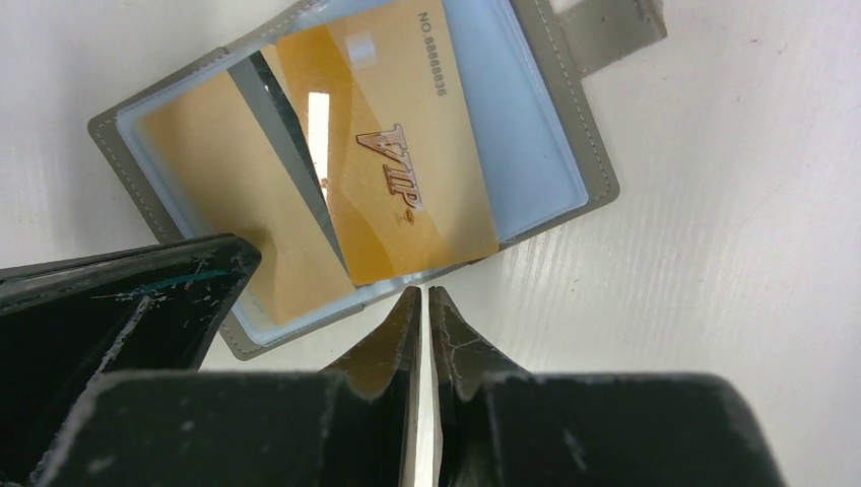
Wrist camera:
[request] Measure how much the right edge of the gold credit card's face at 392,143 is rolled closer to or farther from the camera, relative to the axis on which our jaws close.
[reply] Closer to the camera by 4 degrees.
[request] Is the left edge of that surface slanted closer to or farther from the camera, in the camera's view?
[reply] Farther from the camera.
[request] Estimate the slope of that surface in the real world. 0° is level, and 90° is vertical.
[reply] 1 degree.
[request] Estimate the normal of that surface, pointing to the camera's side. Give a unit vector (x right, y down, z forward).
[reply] [-0.07, 0.25, -0.96]
